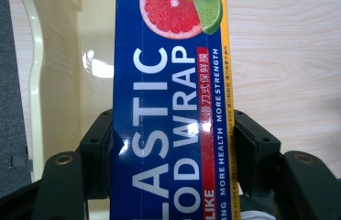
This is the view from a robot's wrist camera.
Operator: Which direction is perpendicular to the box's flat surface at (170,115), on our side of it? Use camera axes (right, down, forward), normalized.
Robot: [0.13, -0.15, -0.98]
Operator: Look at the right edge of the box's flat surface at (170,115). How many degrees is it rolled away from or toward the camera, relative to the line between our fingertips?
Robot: 2° away
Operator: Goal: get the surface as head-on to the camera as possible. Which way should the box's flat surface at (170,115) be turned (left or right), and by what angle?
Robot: turn it 7° left
